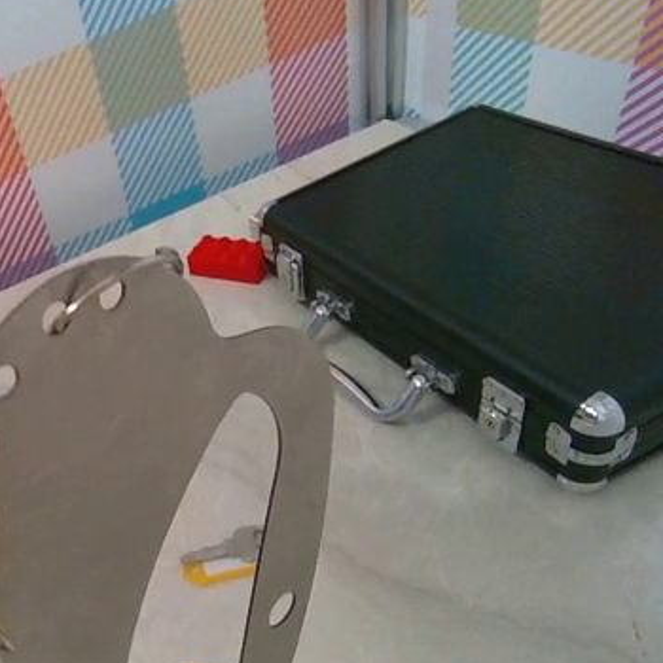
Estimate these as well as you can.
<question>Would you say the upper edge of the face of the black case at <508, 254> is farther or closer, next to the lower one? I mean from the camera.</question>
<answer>farther</answer>
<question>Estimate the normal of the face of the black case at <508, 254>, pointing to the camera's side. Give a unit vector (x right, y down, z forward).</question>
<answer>[-0.06, -0.78, -0.63]</answer>
